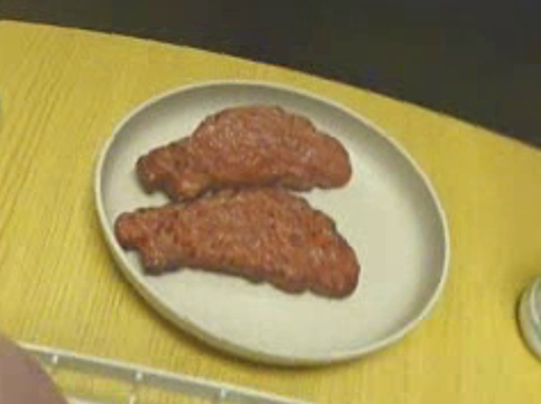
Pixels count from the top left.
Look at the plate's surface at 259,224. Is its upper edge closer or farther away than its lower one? Farther away.
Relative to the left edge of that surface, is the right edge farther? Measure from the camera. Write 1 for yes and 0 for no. 1
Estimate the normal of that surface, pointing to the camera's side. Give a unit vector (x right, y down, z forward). [0.27, -0.58, -0.77]
